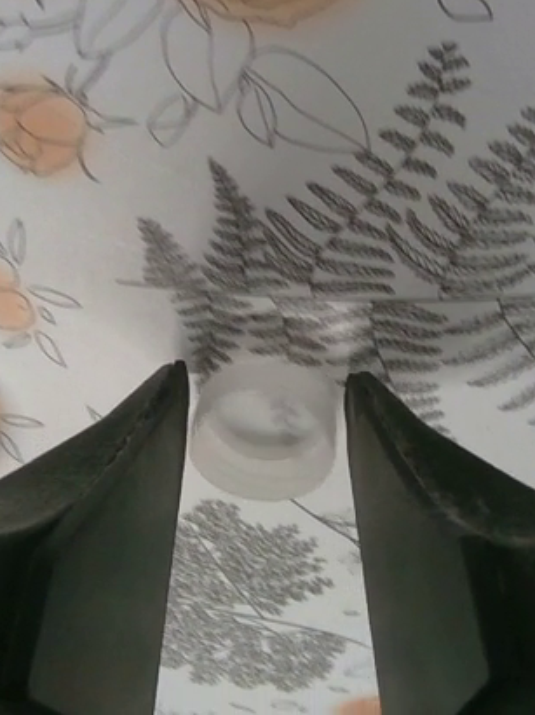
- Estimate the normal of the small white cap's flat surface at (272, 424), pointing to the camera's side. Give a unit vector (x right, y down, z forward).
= x=-0.10, y=0.43, z=-0.90
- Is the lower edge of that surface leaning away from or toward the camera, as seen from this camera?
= away from the camera
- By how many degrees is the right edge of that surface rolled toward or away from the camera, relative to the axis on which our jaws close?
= 5° toward the camera
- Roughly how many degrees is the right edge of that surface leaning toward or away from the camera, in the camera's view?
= 6° toward the camera
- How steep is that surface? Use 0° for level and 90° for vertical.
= 12°
